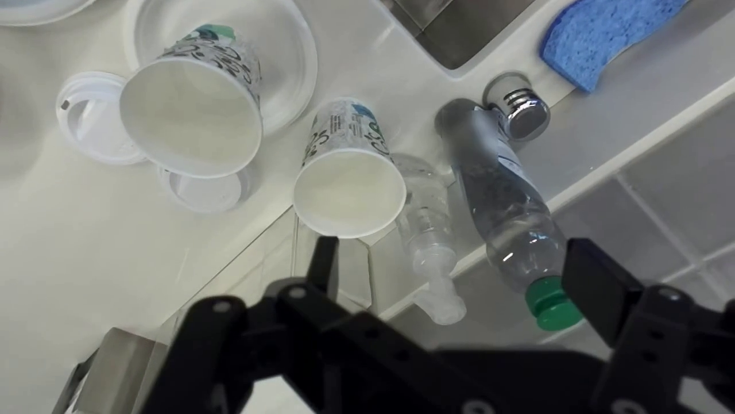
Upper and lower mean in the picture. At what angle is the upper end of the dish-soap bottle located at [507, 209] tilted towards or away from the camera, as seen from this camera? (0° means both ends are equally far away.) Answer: away by 33°
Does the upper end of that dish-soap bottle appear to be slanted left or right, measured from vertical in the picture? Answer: left
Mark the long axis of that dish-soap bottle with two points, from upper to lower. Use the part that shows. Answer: [457, 98] and [560, 329]
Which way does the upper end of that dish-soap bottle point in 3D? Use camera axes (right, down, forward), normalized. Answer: x=-0.16, y=-0.79, z=0.59
